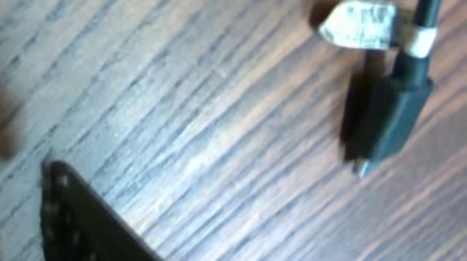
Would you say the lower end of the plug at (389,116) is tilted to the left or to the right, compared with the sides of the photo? left
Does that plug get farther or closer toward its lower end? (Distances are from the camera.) farther
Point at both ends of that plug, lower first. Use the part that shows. (355,174) and (424,57)
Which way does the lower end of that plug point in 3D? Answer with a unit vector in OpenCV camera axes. x=-0.36, y=0.81, z=0.46
